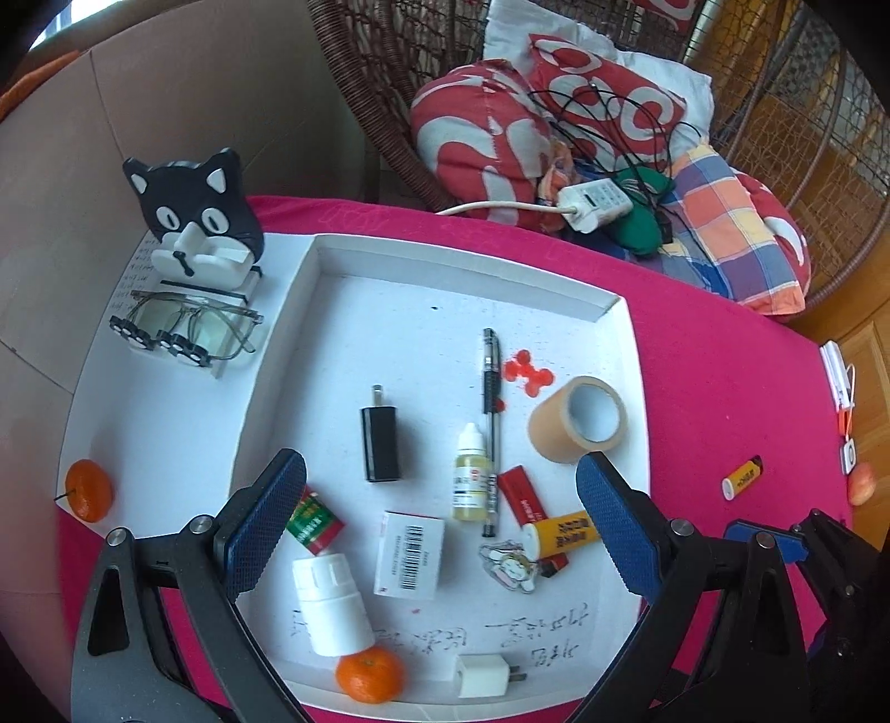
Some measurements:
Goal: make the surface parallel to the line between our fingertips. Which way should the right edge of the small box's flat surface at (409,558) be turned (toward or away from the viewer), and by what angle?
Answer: Turn it toward the viewer by 9°.
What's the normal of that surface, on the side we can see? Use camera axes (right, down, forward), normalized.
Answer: x=0.18, y=-0.39, z=-0.90
